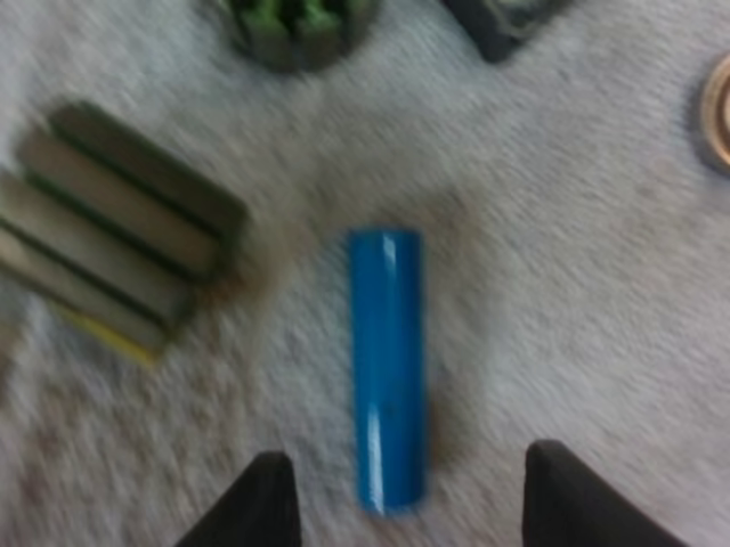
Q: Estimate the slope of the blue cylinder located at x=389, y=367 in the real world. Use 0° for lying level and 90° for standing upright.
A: 1 deg.
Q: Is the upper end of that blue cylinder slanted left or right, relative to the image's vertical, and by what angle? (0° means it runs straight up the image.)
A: Left by 2 deg.
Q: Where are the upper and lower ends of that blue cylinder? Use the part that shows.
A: x=385, y=229 and x=393, y=513
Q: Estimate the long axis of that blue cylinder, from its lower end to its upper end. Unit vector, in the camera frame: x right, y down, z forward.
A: [-0.03, -1.00, -0.06]
